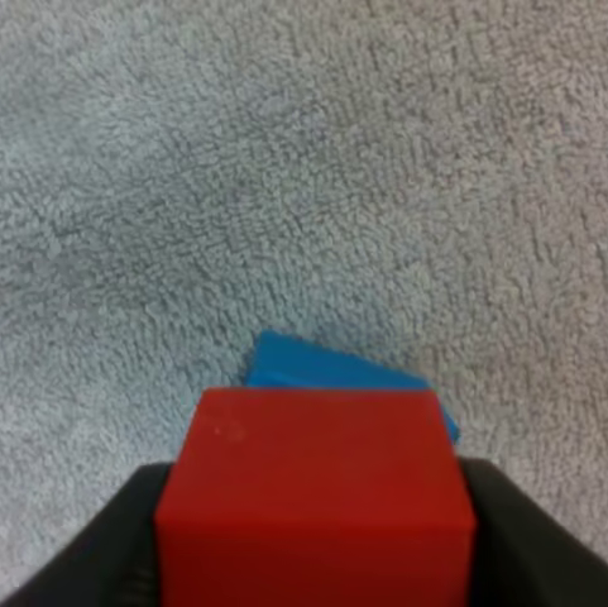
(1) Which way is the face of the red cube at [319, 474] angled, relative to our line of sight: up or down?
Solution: Up.
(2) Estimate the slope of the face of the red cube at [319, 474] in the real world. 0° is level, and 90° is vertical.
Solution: 79 deg.
